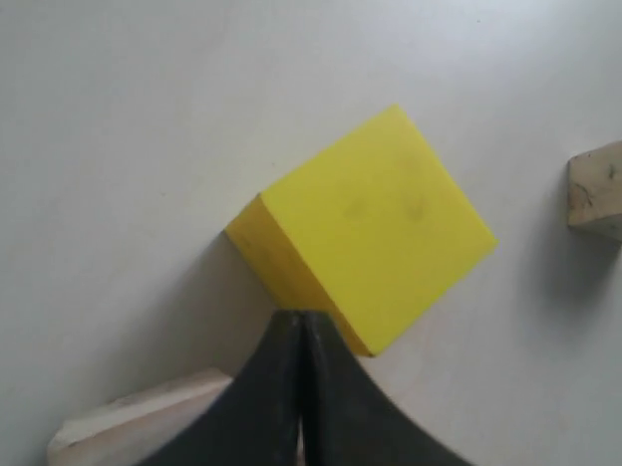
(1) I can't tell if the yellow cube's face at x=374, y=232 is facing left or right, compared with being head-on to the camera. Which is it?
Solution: Right.
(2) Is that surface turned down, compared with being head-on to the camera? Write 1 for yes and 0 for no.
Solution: 0
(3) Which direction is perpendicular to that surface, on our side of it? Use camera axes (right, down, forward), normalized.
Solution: [0.33, -0.21, -0.92]
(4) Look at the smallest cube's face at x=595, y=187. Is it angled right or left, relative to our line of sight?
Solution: Left.
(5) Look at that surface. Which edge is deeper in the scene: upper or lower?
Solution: The upper edge.
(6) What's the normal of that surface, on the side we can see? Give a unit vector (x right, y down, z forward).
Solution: [-0.91, -0.27, -0.32]
